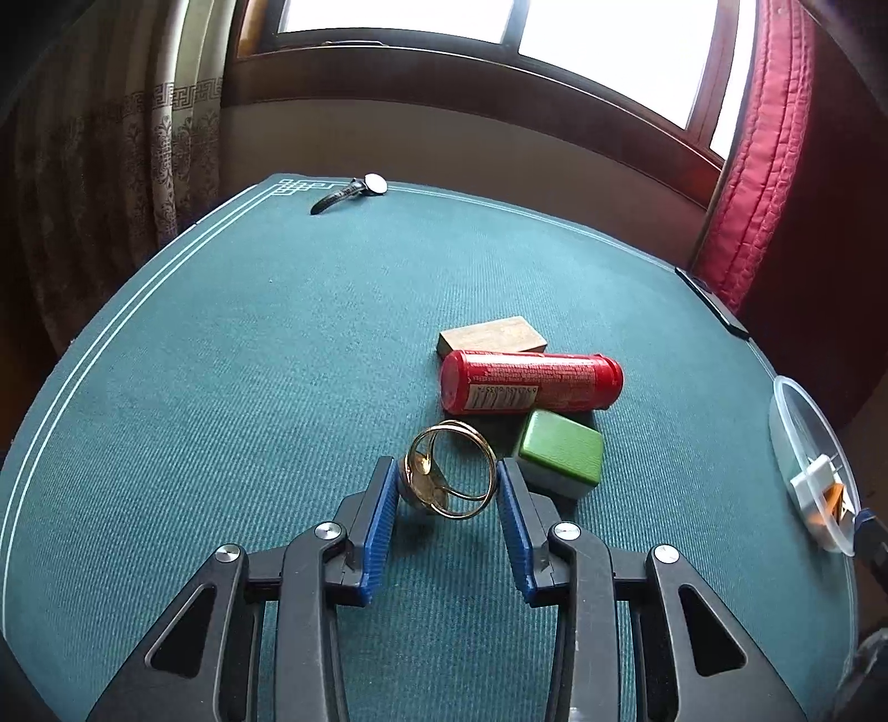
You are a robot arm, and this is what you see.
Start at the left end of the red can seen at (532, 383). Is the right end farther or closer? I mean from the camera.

Farther.

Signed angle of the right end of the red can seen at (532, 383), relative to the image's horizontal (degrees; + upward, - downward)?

1

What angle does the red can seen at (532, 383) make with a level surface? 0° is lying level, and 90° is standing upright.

0 degrees.

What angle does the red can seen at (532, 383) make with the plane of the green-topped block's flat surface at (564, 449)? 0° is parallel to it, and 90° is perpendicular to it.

1 degree.

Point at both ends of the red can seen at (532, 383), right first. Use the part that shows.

(623, 382) and (440, 384)

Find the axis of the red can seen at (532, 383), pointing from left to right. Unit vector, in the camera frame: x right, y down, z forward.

x=0.97, y=0.01, z=0.25

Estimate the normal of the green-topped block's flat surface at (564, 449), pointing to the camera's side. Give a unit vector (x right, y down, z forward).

x=0.20, y=-0.68, z=-0.70

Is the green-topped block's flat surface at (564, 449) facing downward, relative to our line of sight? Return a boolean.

False

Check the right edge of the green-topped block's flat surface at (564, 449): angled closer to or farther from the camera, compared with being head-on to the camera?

Farther.

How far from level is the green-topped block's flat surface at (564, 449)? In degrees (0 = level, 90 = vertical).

2 degrees.

